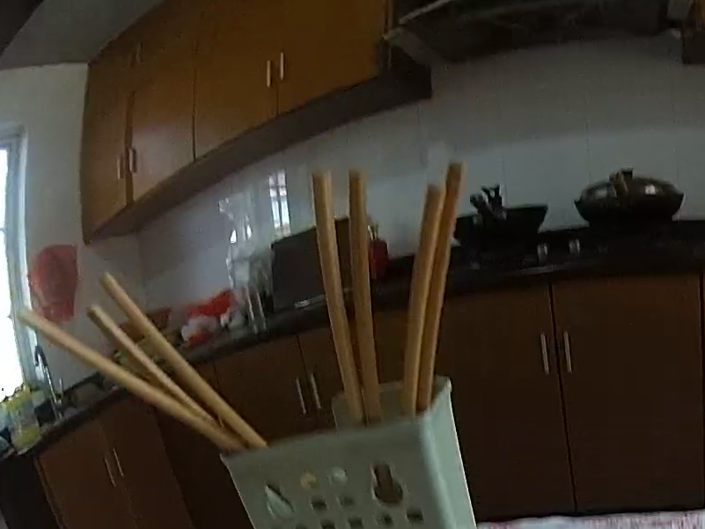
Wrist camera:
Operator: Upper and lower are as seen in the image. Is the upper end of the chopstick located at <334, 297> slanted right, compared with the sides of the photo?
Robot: no
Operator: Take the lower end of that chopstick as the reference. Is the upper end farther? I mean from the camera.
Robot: no
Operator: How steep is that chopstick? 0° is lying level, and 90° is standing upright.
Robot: 64°
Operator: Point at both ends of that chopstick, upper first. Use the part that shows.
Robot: <321, 170> and <359, 424>
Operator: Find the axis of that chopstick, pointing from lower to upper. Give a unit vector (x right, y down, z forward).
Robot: [-0.15, -0.89, -0.42]
